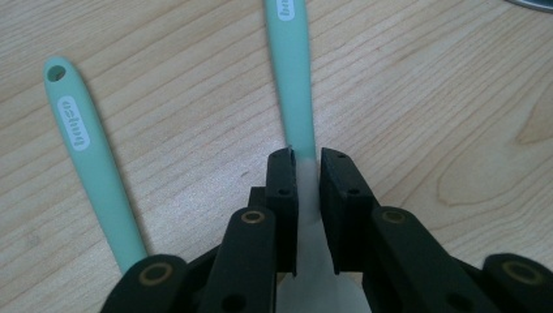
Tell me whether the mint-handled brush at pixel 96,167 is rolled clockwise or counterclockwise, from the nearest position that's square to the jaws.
Counterclockwise

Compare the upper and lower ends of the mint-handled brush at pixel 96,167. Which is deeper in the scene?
Upper

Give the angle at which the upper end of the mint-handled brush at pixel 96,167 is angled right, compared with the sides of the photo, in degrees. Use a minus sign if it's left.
-21

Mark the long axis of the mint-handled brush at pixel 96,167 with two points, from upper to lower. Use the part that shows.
55,56 and 134,267

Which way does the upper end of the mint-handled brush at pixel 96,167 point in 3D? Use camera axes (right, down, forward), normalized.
(-0.43, -0.89, 0.14)

